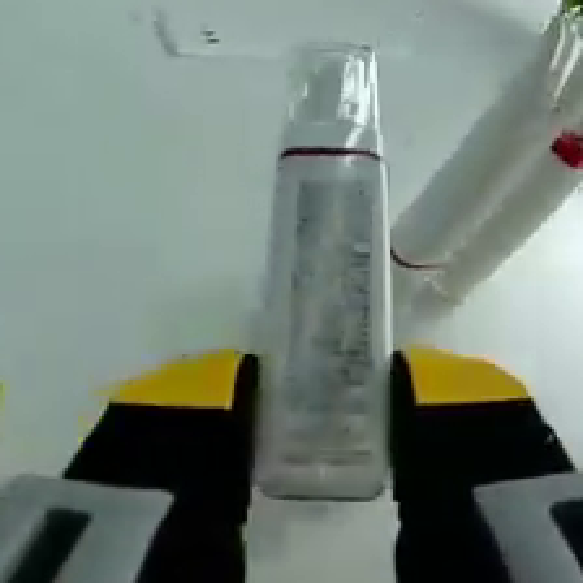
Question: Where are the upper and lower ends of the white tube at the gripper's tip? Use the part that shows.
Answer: (333,45) and (320,498)

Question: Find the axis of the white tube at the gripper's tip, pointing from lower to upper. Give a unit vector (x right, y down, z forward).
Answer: [0.06, -0.94, 0.33]

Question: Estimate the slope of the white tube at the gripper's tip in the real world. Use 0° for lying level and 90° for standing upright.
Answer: 17°

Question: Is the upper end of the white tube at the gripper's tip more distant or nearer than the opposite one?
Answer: More distant

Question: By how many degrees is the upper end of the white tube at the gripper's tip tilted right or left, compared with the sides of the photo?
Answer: Right by 2°

